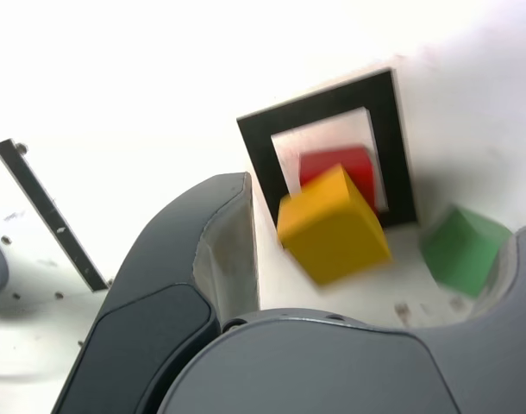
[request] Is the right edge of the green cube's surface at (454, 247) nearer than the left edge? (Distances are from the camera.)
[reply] yep
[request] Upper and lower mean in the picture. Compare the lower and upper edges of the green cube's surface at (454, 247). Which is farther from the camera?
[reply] the upper edge
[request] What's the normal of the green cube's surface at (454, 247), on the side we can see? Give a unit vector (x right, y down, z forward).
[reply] (-0.92, -0.39, -0.08)
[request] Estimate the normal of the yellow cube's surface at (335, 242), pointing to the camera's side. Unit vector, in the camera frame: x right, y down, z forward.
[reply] (-0.11, 0.44, -0.89)
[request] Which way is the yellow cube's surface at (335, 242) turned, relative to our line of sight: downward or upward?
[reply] downward
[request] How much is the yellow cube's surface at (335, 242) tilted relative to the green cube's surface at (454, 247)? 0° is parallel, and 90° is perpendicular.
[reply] 90°
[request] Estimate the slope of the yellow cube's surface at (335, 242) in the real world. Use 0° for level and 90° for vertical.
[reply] 1°
